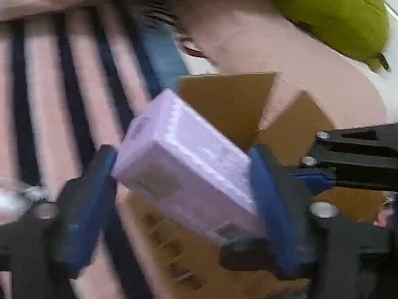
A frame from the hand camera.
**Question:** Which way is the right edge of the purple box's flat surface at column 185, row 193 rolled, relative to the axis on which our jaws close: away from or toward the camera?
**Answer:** toward the camera

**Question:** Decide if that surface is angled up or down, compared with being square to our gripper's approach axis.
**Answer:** down

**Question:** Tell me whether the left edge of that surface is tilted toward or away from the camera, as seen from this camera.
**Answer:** away from the camera

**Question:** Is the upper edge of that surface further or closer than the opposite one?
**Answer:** closer

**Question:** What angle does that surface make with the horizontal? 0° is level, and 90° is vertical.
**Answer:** 80°

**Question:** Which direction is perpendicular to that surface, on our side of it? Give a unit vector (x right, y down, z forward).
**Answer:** x=-0.10, y=0.63, z=-0.77

